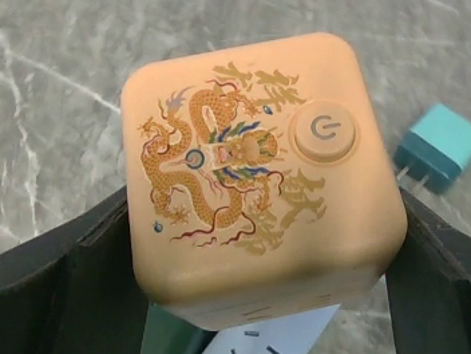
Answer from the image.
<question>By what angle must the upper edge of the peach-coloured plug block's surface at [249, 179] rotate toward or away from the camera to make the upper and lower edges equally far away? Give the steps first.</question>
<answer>Normal (right, down, forward): [-0.13, -0.35, -0.93]
Result: turn it 20 degrees toward the camera</answer>
